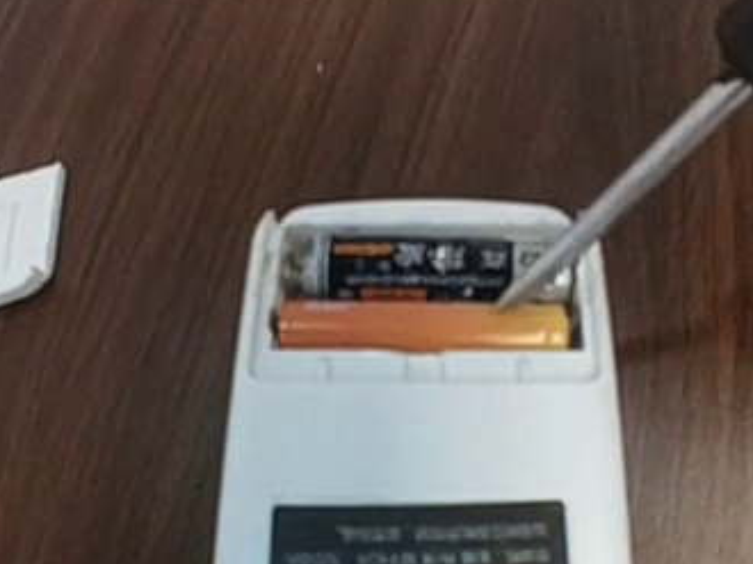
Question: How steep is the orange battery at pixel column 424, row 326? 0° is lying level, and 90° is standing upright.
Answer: 9 degrees

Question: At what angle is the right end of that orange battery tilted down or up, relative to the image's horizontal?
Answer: 1 degree down

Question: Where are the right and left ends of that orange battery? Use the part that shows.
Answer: column 569, row 328 and column 279, row 324

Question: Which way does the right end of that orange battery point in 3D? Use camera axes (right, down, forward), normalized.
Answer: x=1.00, y=0.01, z=-0.05

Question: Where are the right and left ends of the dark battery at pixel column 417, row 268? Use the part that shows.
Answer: column 548, row 271 and column 286, row 267

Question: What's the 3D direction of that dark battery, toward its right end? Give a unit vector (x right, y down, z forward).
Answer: x=1.00, y=0.01, z=-0.05

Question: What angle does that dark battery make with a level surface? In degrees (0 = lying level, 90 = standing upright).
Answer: 9 degrees

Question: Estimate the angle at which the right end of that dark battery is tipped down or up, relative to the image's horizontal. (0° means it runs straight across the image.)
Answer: 1 degree down

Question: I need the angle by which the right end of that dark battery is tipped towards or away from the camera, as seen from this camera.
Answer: 0 degrees

